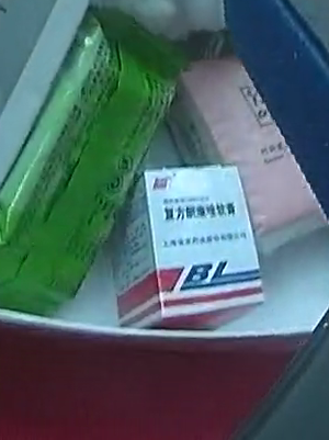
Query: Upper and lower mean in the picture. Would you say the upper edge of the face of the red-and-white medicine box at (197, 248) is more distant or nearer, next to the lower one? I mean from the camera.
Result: More distant
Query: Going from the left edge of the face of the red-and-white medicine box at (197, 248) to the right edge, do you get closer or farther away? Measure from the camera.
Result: Farther away
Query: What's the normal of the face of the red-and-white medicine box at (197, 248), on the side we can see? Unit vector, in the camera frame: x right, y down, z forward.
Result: x=0.38, y=-0.36, z=-0.85
